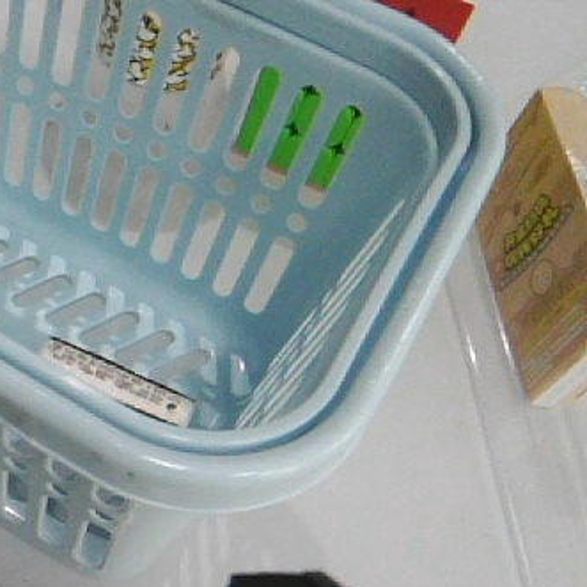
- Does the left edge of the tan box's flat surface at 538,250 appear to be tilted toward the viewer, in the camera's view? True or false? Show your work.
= Normal (right, down, forward): x=-0.93, y=-0.10, z=-0.35
Result: False.
